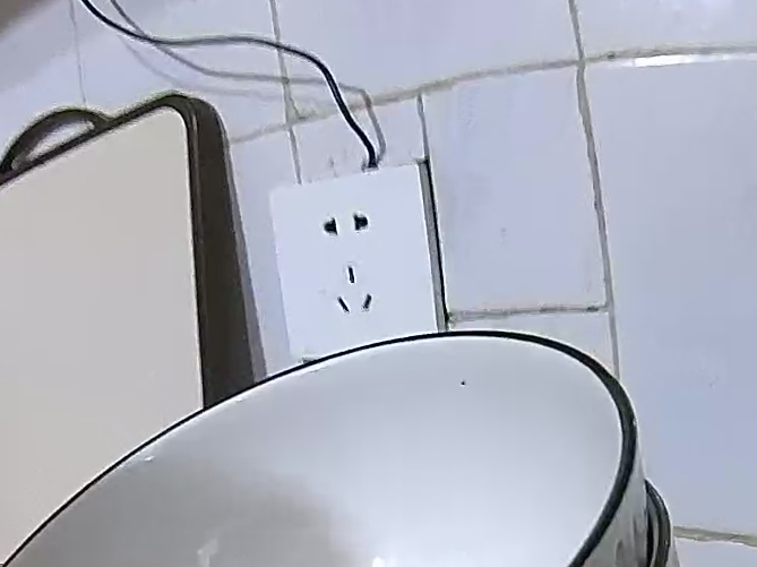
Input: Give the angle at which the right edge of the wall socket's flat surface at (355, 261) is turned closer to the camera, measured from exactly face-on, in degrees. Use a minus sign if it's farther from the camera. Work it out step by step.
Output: Normal (right, down, forward): [-0.53, 0.04, -0.85]
Result: 34
